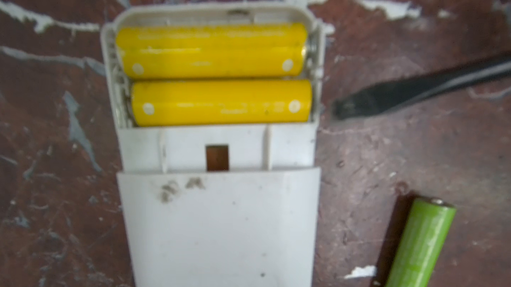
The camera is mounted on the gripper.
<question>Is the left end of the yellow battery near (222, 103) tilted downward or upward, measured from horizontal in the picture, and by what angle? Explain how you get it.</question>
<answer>Ends: left (131, 104); right (311, 102)
Result: 1 degree down.</answer>
